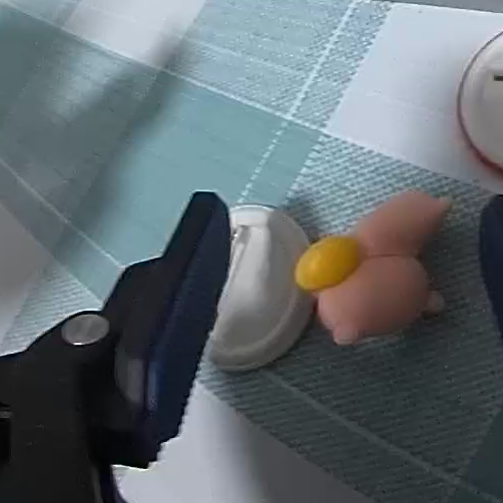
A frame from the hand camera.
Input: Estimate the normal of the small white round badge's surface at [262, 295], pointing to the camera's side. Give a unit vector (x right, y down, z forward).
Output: x=-0.54, y=-0.27, z=-0.80
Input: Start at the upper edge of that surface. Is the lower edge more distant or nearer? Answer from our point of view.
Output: nearer
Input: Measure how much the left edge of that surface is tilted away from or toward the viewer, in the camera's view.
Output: 33 degrees away from the viewer
